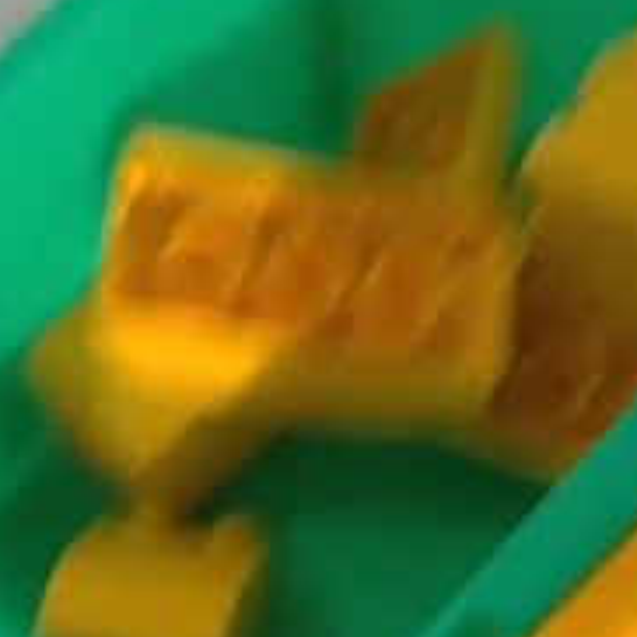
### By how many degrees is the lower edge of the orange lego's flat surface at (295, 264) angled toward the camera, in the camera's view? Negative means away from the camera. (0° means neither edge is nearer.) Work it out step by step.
Normal (right, down, forward): x=0.01, y=-0.49, z=-0.87
Result: 31

